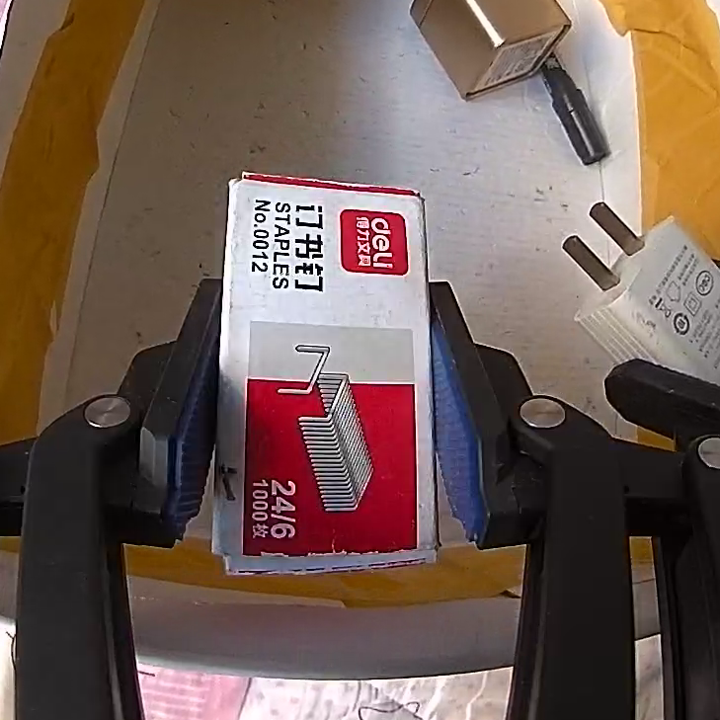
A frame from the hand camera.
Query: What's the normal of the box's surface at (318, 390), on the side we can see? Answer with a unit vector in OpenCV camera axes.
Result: [0.25, -0.17, -0.95]
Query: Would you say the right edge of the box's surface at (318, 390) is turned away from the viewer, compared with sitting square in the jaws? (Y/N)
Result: Y
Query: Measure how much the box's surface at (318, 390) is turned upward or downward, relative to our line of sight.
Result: Up by 7 deg
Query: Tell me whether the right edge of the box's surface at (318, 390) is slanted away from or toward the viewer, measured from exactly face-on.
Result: Away
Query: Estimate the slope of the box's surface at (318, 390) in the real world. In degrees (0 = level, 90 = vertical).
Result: 4 deg
